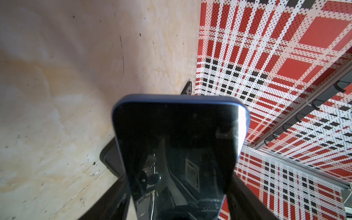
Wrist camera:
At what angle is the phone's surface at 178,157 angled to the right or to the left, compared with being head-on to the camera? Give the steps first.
Normal (right, down, forward): [0.01, 0.46, -0.89]
Result: 3 degrees right.

